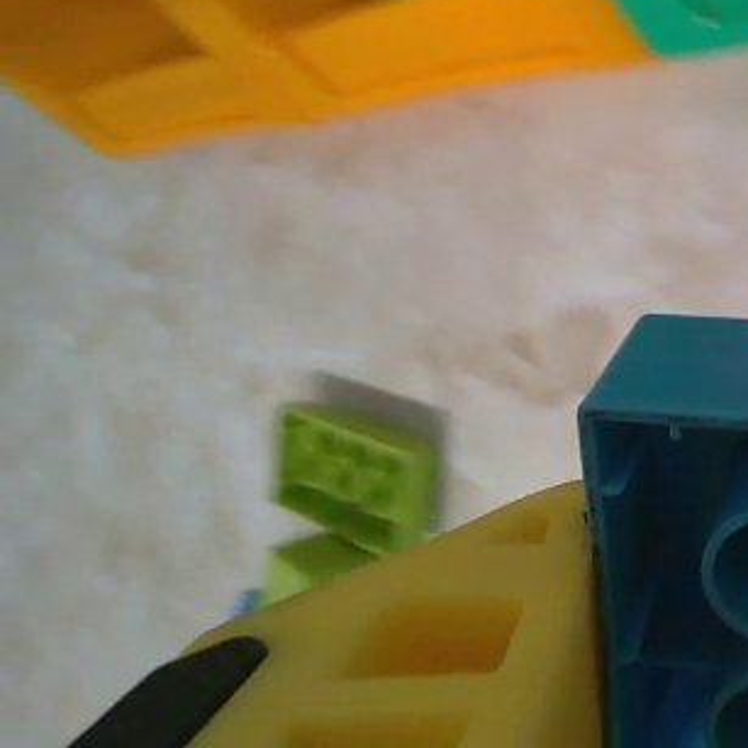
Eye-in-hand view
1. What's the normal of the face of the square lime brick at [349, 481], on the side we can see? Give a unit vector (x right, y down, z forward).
[-0.80, 0.08, -0.59]
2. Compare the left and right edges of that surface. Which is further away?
Left
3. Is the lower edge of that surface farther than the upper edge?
Yes
